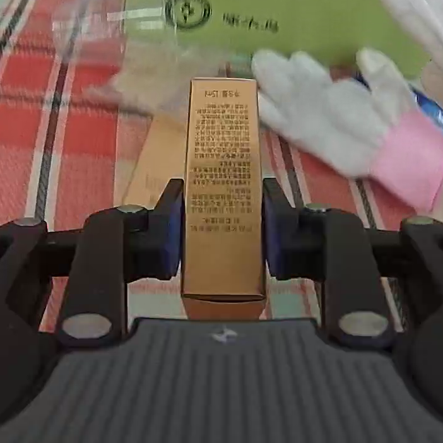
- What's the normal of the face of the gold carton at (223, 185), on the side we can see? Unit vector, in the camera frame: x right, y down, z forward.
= [-0.03, -0.37, -0.93]
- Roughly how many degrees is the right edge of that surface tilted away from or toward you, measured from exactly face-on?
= 1° toward me
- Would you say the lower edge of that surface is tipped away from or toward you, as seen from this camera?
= Toward me
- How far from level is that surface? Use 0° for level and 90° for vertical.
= 18°
